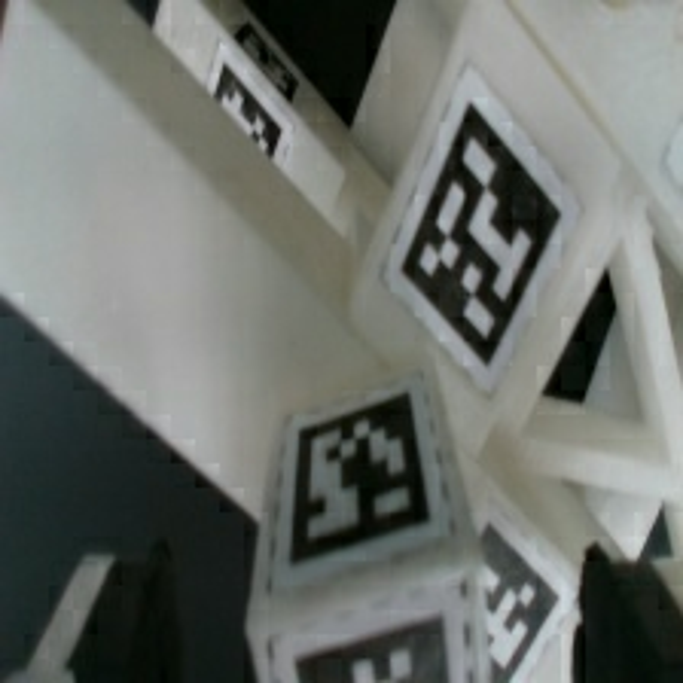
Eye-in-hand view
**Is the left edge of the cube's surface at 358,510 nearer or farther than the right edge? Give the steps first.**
Normal (right, down, forward): [-0.21, -0.89, -0.41]
Result: farther

